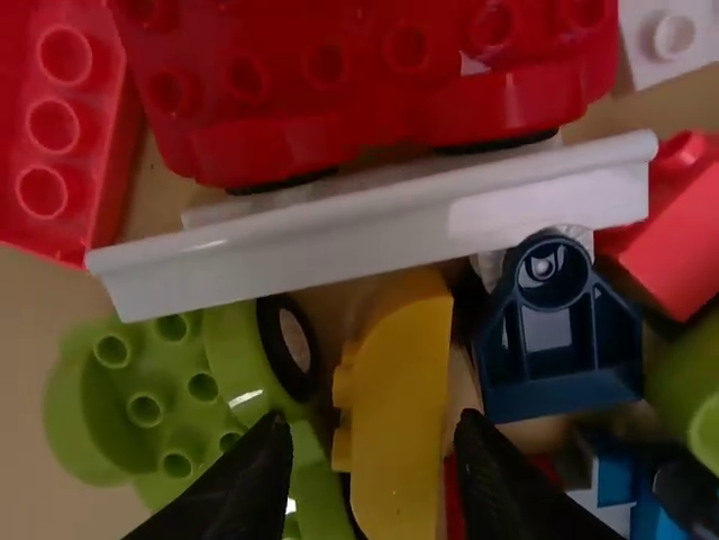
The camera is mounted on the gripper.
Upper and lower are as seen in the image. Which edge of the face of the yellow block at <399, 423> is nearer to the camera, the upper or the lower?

upper

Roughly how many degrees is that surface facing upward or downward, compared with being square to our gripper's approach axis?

13 degrees up

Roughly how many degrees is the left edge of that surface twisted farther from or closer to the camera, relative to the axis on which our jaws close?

5 degrees farther

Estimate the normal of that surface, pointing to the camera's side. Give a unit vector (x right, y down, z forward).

[-0.11, 0.21, -0.97]

